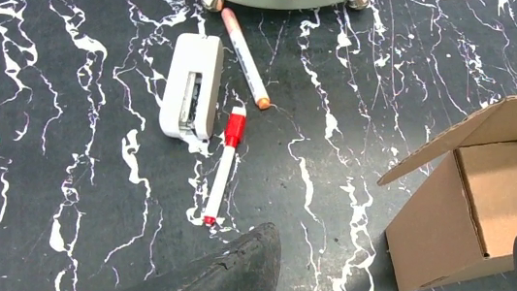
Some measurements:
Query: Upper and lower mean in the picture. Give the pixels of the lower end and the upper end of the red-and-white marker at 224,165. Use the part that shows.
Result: 208,225 and 241,106
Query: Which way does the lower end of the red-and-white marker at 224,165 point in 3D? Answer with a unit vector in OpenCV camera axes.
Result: [-0.23, 0.90, -0.36]
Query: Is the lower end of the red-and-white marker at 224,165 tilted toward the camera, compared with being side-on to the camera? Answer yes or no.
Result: Yes.
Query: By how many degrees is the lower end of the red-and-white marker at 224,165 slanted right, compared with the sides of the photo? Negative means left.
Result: -16
